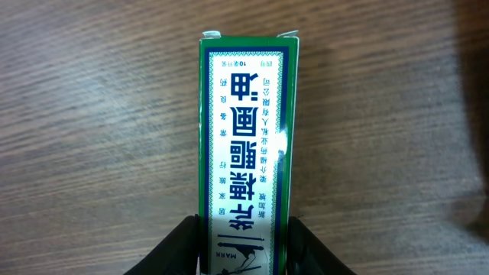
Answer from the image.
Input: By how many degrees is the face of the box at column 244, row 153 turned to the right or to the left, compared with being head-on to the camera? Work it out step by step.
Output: Normal (right, down, forward): x=-0.08, y=0.10, z=-0.99
Result: Left by 5 deg
